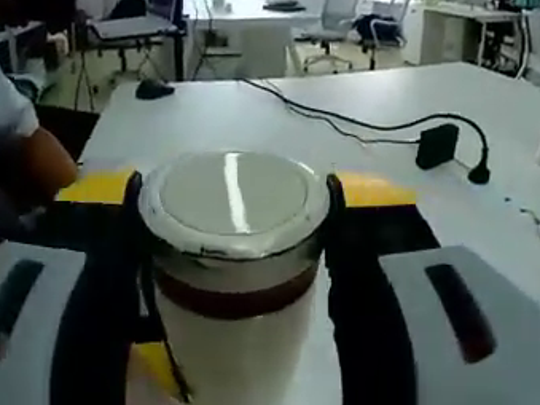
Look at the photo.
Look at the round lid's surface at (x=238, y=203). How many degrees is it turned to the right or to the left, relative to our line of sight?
Right by 1 degree.
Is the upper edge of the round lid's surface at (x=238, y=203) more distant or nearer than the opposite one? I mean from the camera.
More distant.
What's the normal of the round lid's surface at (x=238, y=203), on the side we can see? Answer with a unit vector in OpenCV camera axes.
x=0.06, y=-0.71, z=-0.70
